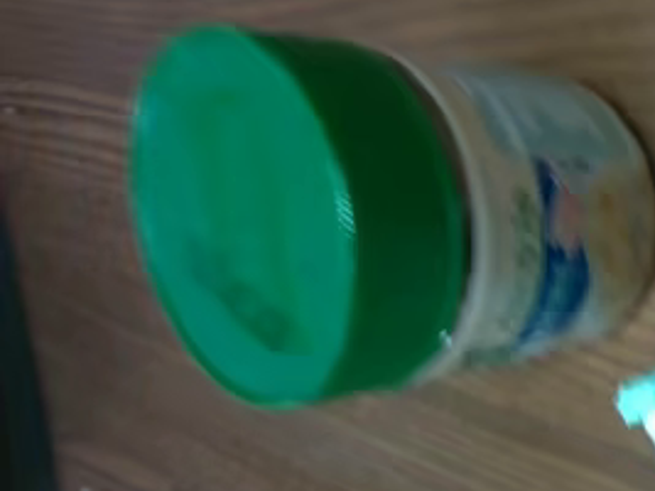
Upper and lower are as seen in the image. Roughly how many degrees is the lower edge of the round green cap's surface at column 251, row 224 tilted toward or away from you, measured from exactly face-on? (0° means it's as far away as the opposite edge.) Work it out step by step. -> Normal (right, down, forward): x=-0.81, y=0.08, z=-0.58
Result: away by 8 deg
